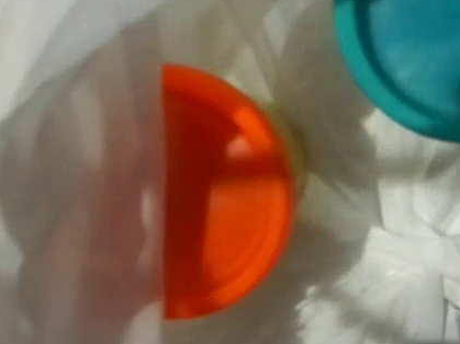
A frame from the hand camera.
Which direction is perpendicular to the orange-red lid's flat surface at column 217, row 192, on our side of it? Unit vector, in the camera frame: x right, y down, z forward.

(-0.20, 0.09, -0.98)

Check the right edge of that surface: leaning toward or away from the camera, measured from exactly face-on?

toward

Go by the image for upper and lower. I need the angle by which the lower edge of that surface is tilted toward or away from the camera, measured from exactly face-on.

away by 7°

